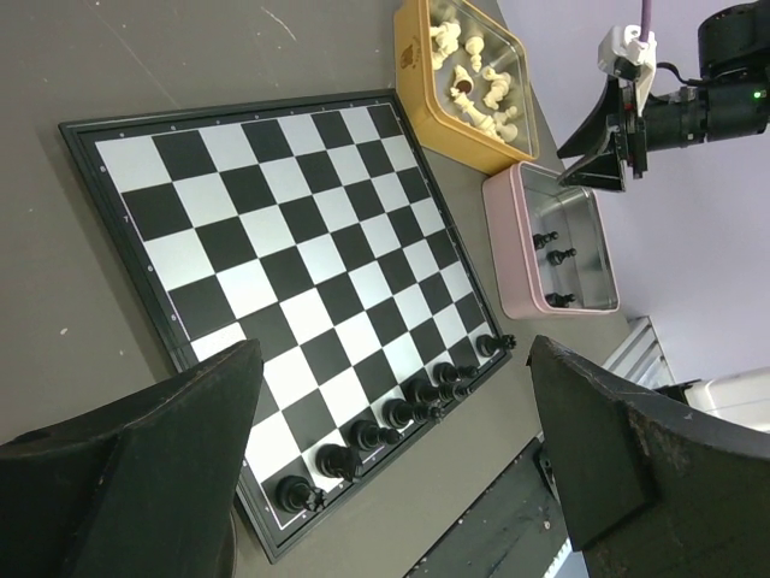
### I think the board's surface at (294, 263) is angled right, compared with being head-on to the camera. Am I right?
yes

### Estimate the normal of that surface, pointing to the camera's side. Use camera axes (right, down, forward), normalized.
[0.60, -0.23, -0.76]

